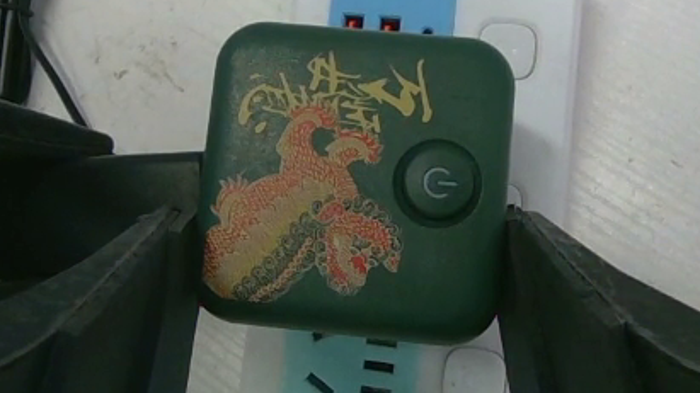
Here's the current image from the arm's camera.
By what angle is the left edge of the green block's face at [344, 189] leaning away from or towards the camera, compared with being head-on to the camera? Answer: 6 degrees away from the camera
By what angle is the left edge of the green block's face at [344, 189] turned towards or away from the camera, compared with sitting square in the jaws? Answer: 5 degrees away from the camera
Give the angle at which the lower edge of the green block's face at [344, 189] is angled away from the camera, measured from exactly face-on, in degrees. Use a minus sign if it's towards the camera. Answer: -4
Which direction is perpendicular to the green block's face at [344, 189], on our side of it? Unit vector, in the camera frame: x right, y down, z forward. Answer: (-0.09, -0.06, -0.99)
